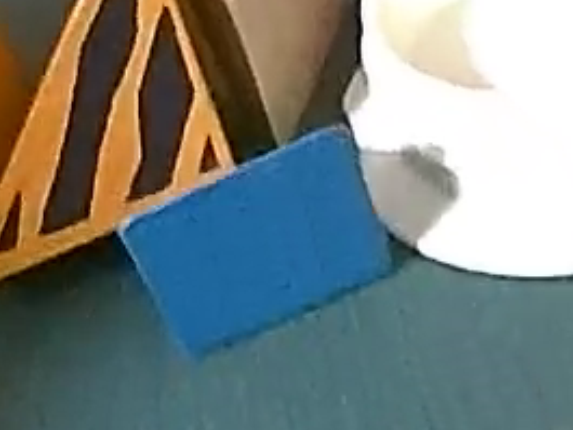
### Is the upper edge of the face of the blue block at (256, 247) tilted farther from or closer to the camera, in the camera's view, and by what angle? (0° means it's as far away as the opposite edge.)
36° closer to the camera

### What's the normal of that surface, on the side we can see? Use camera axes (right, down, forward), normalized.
x=0.19, y=0.56, z=-0.81

